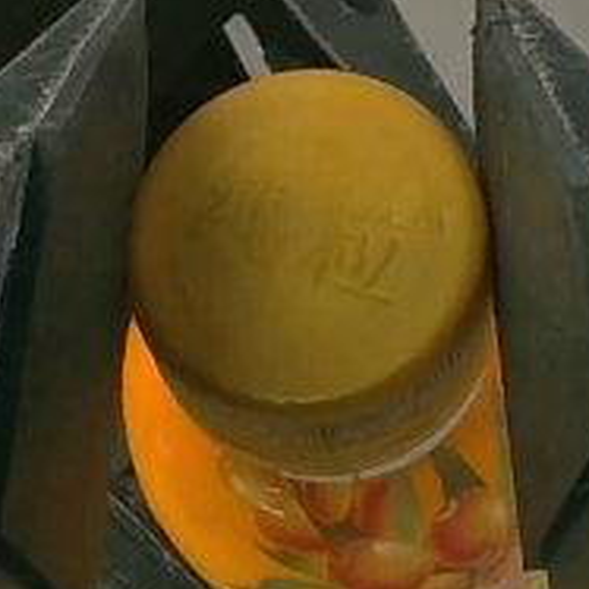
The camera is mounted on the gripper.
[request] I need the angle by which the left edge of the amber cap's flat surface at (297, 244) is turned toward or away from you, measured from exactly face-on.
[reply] away from me by 8 degrees
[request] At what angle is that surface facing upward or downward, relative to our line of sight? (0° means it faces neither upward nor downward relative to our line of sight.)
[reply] upward by 17 degrees
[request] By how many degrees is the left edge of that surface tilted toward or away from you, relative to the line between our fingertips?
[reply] away from me by 6 degrees
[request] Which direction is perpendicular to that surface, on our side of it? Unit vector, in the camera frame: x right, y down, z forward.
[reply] (-0.13, -0.26, -0.96)
